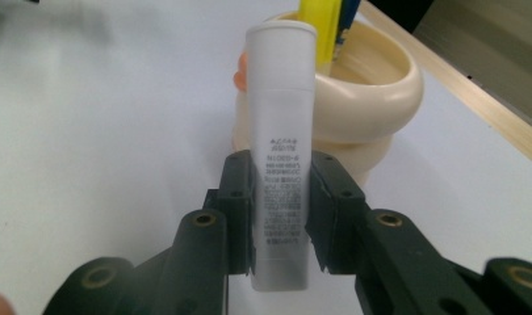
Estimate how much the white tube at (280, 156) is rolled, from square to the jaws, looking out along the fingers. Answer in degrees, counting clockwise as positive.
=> 1
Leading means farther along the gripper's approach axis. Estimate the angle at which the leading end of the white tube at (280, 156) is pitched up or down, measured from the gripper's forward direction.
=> 74° up
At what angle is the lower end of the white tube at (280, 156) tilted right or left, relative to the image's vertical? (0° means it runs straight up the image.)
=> 2° left
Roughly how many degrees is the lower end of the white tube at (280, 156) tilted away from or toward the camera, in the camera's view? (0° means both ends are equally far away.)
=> 2° away
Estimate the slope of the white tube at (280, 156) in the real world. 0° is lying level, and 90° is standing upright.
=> 44°
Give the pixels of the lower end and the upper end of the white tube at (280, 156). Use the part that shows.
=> (276, 291) and (284, 19)
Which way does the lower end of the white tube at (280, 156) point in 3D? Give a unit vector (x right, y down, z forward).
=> x=-0.03, y=1.00, z=0.04
